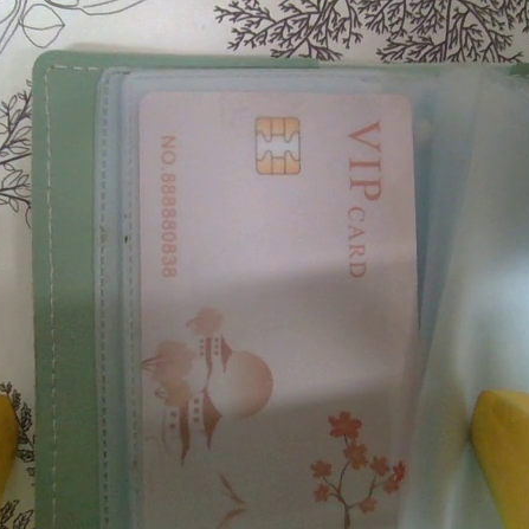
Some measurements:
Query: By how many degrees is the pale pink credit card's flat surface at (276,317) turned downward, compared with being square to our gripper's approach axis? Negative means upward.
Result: -28
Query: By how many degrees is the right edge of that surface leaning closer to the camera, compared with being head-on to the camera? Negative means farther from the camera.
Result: -8
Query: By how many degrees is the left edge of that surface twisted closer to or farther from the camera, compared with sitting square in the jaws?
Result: Closer by 4 degrees
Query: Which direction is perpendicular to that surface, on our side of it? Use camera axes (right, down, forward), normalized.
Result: x=0.11, y=0.01, z=-0.99
